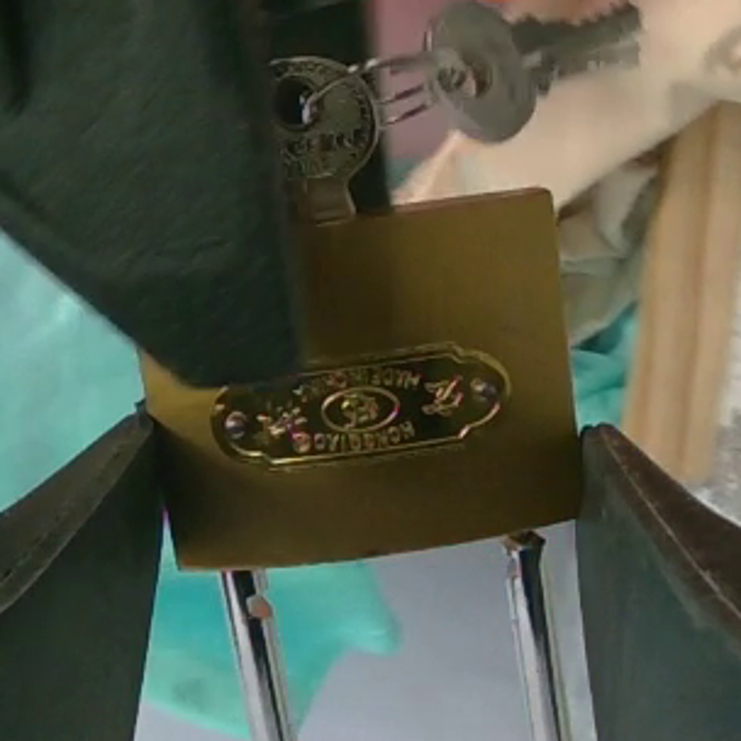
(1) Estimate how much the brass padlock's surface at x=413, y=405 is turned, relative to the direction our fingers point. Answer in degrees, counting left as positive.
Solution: -3
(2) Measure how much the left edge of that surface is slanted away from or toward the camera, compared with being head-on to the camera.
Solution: Toward by 4 degrees.
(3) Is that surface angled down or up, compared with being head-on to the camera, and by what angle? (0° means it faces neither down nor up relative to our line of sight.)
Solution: Down by 16 degrees.
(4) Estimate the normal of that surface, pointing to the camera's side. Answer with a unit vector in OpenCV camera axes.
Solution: (0.03, 0.25, -0.97)
